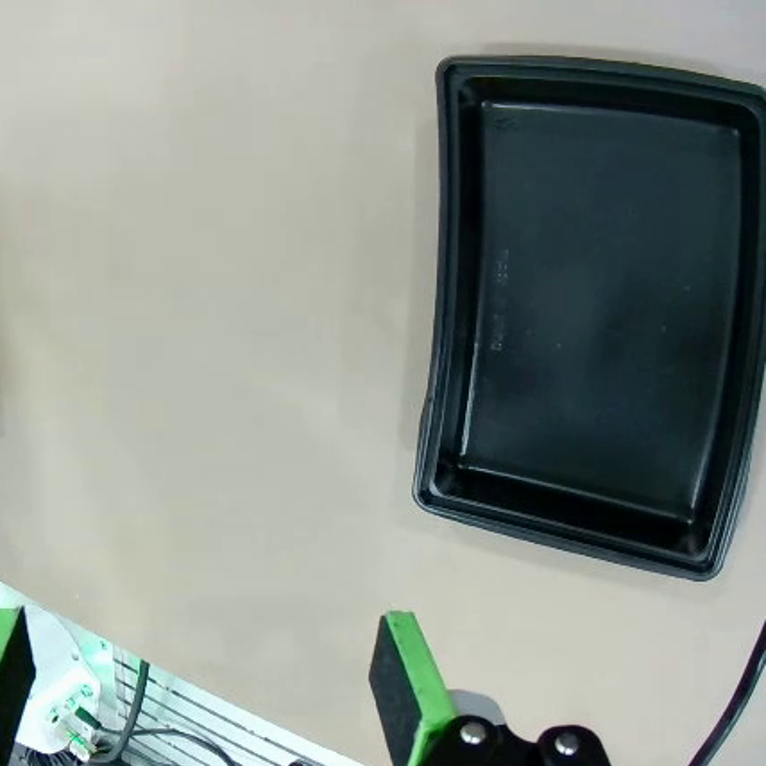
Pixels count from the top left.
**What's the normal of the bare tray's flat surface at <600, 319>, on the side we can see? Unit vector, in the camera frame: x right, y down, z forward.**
(-0.36, 0.18, -0.92)

